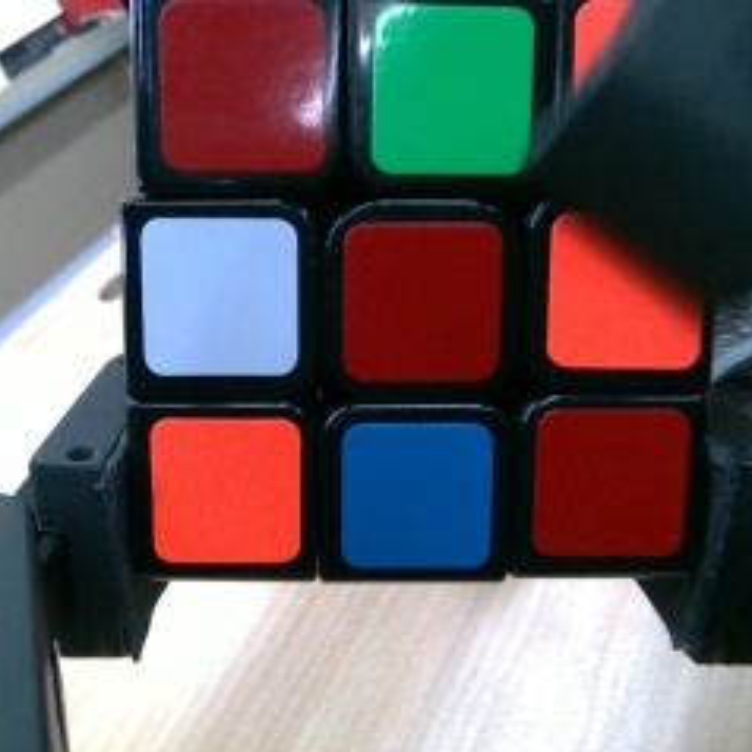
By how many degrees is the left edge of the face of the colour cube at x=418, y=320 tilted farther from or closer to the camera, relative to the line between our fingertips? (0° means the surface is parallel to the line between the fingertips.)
Farther by 3°.
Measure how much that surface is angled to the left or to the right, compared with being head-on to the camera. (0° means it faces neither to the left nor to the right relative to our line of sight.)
Right by 6°.
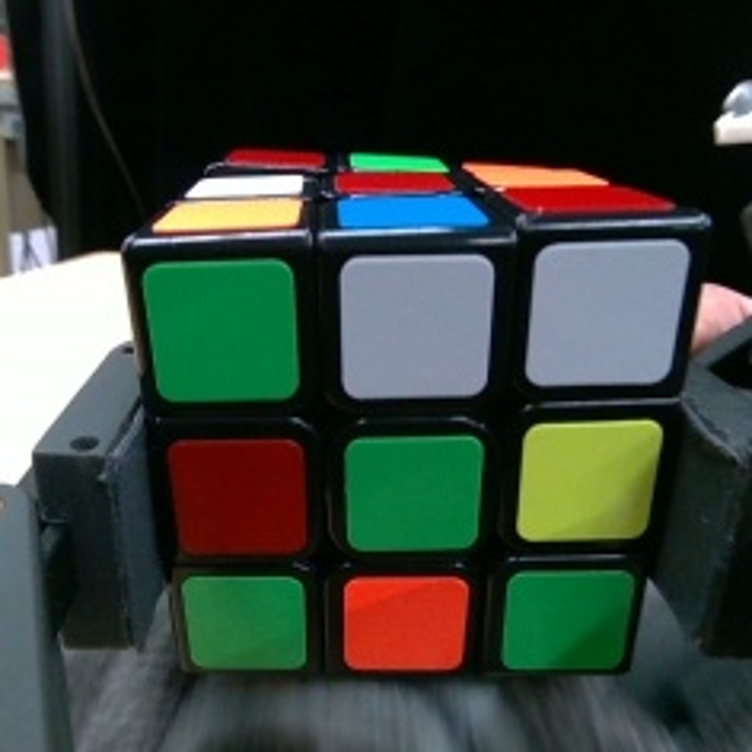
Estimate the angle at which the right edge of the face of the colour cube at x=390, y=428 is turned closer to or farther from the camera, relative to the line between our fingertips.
Closer by 1°.
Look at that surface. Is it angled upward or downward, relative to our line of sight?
Down.
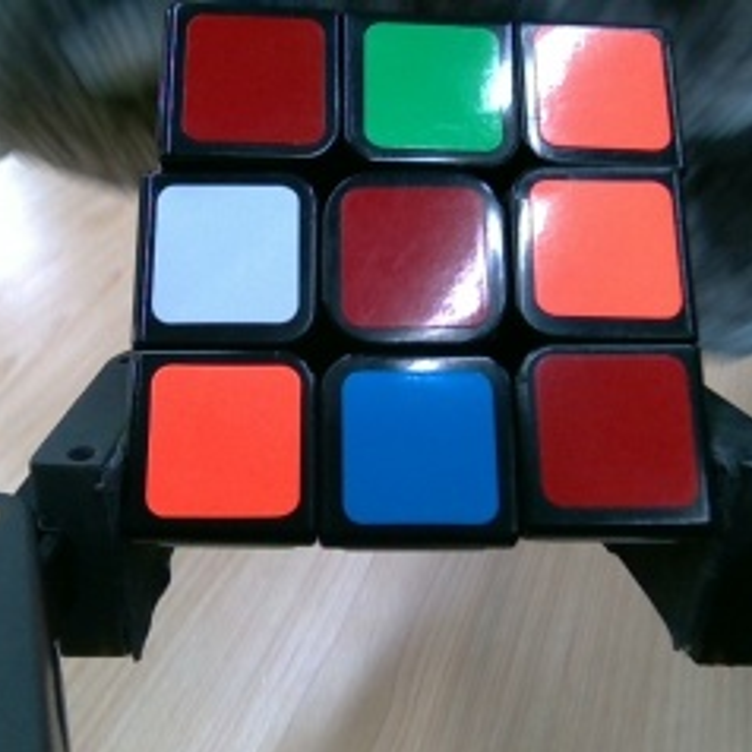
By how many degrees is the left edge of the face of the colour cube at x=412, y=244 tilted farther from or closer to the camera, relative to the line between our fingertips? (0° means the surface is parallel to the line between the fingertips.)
0°.
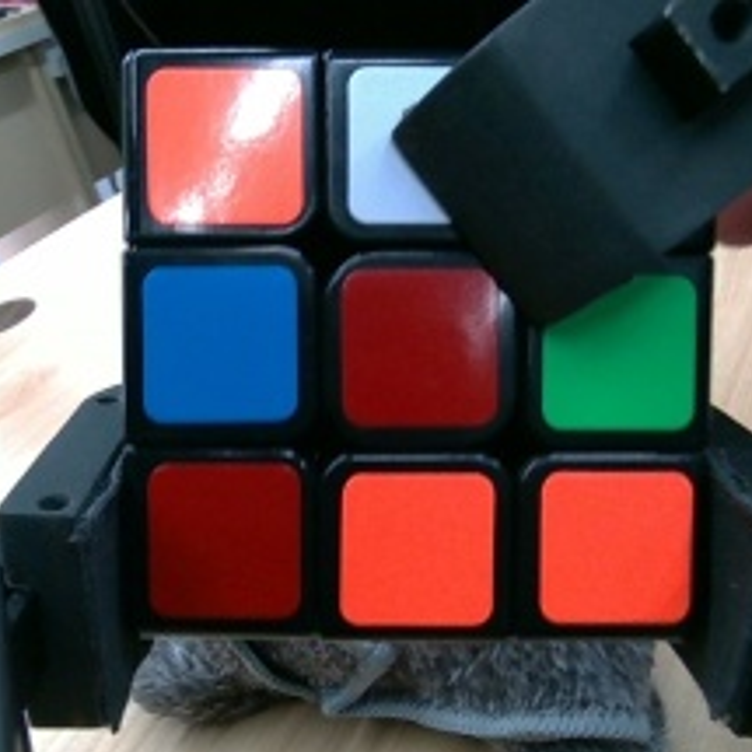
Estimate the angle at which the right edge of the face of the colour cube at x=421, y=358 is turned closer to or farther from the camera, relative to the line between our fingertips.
Closer by 2°.
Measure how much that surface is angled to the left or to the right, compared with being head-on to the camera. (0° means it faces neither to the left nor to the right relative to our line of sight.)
Right by 7°.
